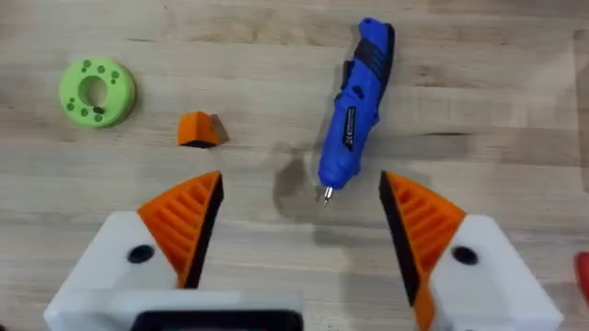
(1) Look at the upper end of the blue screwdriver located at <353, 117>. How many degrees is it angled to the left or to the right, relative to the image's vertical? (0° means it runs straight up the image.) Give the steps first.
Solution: Ends: upper <386, 22>; lower <322, 205>
Result: To the right by 19 degrees
